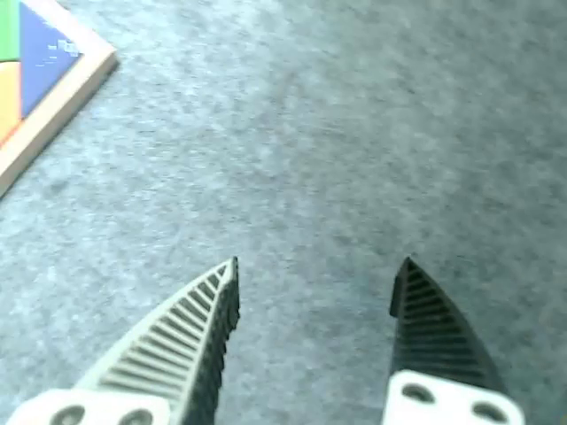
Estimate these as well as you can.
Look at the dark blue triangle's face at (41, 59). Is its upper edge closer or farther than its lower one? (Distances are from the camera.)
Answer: Farther.
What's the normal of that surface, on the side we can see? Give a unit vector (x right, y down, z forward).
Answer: (0.03, -0.09, -1.00)
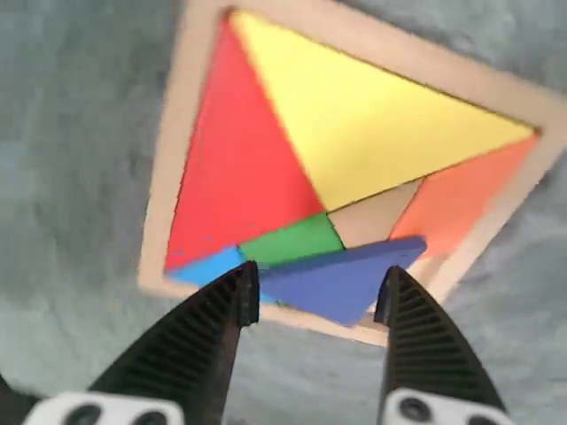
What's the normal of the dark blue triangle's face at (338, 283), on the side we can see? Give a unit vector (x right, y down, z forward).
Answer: (-0.01, 0.62, -0.78)
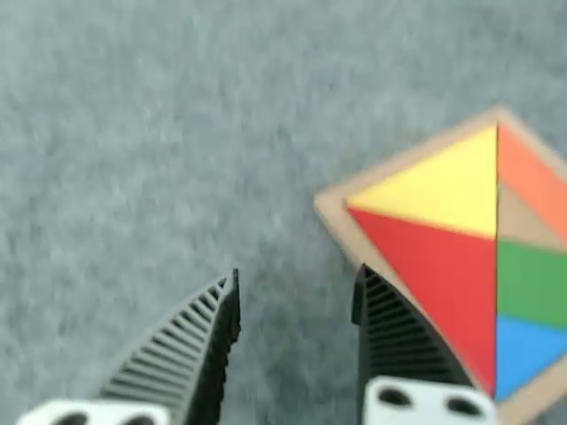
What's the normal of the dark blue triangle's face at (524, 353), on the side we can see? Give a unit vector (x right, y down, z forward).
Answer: (0.05, -0.38, -0.92)
